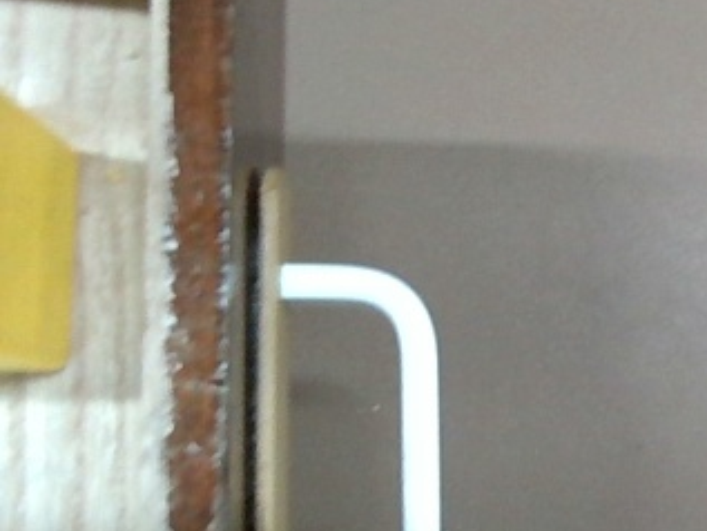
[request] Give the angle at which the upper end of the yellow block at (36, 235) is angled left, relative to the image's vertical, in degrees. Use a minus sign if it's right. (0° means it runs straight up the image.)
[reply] 1
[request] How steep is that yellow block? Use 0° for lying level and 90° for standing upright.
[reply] 9°
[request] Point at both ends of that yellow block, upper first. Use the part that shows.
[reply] (34, 98) and (37, 370)
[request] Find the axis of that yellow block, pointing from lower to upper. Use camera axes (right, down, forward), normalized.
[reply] [0.01, -1.00, -0.01]
